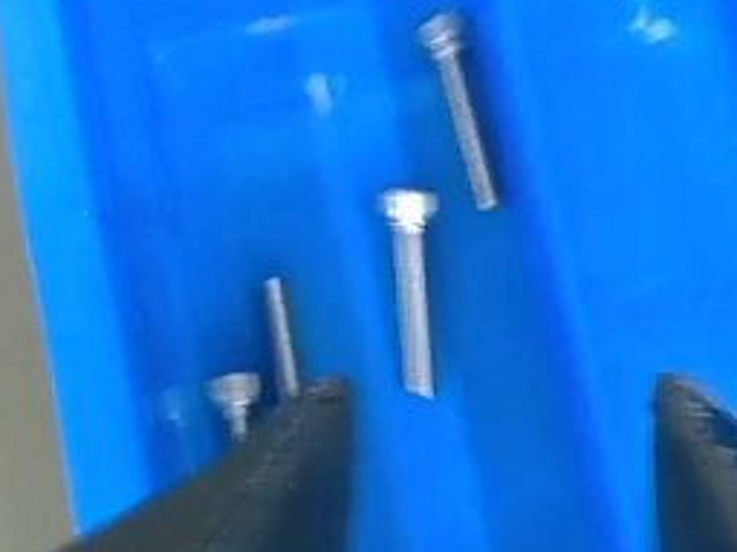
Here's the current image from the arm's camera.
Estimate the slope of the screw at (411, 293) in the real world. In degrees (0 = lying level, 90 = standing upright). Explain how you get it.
Ends: lower (419, 398); upper (404, 188)
Axis, upper to lower (right, down, forward): (0.06, 0.99, -0.11)
Up: (-0.04, -0.14, -0.99)
Result: 2 degrees.
